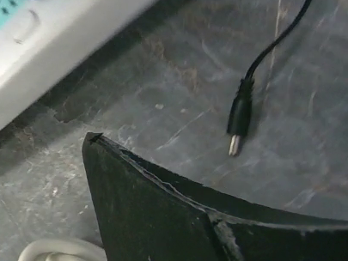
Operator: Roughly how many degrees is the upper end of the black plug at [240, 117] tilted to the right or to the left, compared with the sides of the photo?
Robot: right by 11 deg
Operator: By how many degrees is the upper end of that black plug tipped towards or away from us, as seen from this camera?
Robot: away by 8 deg
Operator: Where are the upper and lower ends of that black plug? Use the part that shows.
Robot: [247, 78] and [232, 156]
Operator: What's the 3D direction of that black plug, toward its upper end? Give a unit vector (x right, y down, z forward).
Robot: x=0.19, y=-0.98, z=0.08
